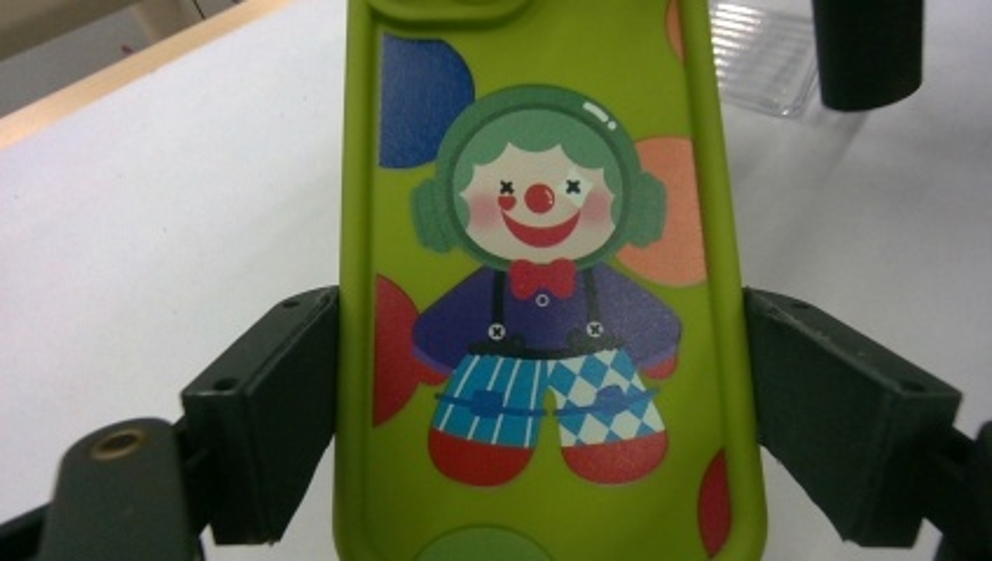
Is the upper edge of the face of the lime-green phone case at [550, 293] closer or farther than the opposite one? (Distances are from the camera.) Farther
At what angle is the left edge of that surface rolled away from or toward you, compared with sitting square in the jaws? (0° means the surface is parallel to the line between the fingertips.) Away by 1 deg
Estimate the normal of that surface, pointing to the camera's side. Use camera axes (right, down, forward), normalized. x=-0.01, y=-0.17, z=-0.98
